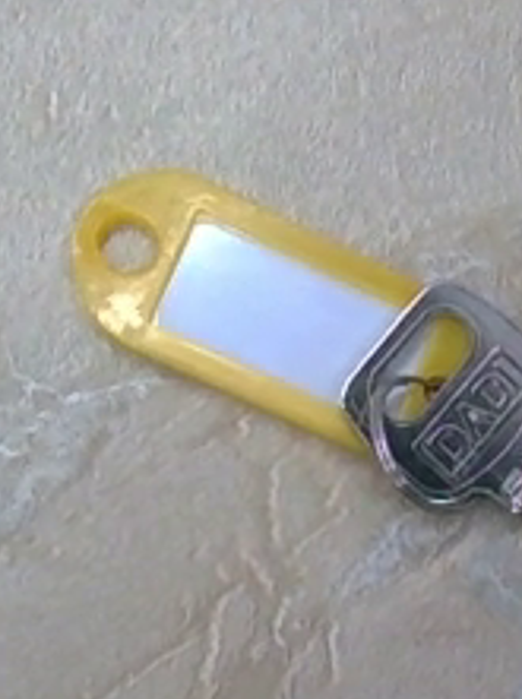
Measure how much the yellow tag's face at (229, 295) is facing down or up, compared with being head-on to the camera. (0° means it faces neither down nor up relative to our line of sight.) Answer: 20 degrees up.
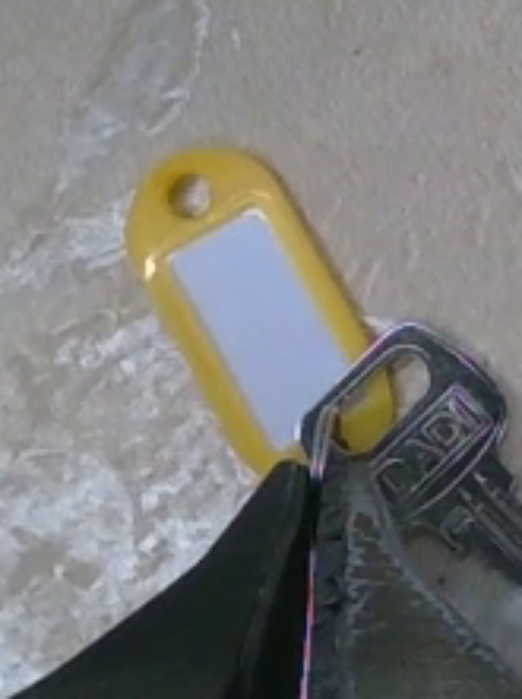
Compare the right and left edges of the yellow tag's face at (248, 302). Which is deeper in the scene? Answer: The left edge.
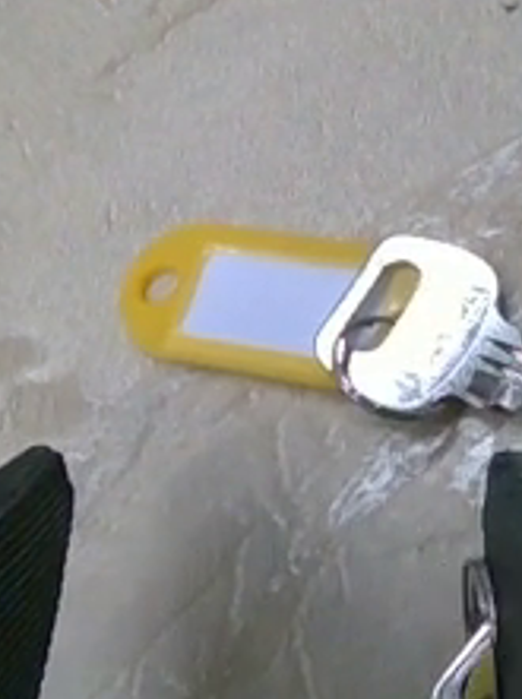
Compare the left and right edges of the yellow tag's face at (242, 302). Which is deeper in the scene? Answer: The left edge.
